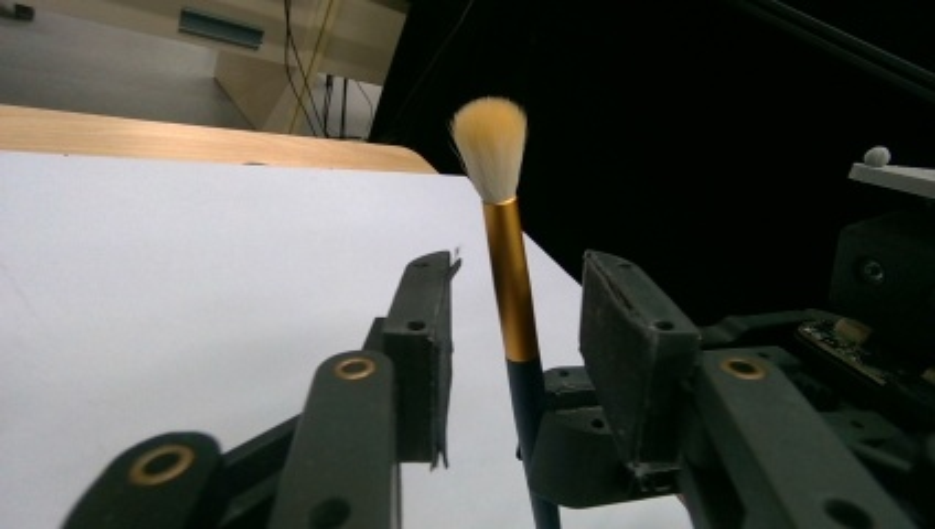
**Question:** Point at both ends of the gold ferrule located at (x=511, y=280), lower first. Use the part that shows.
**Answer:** (x=525, y=361) and (x=498, y=201)

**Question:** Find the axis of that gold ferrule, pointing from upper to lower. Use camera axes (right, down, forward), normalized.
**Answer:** [0.19, 0.94, 0.28]

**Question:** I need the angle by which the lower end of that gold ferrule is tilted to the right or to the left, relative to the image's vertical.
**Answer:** Right by 10°

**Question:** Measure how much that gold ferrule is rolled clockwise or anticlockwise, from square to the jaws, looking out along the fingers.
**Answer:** Anticlockwise by 11°

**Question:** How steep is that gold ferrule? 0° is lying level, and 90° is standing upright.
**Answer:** 50°

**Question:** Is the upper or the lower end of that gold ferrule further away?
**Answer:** Lower

